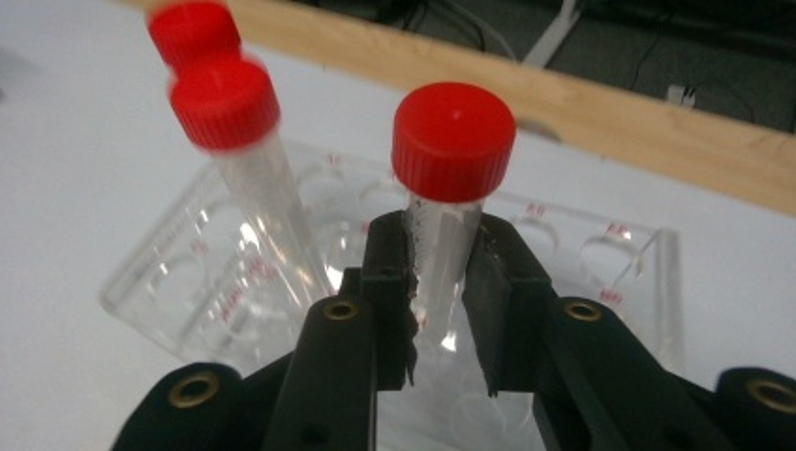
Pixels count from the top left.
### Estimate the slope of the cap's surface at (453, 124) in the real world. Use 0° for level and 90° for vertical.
3°

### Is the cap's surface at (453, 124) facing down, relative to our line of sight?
no

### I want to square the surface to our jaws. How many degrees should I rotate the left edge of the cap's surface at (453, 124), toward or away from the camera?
0°

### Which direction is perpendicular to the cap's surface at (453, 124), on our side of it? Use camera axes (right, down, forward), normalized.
[0.00, -0.56, -0.83]

